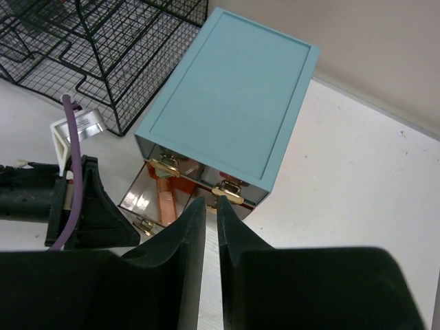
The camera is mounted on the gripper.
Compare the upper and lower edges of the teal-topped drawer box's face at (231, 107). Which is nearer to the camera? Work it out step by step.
Normal (right, down, forward): x=0.11, y=-0.38, z=-0.92
Result: lower

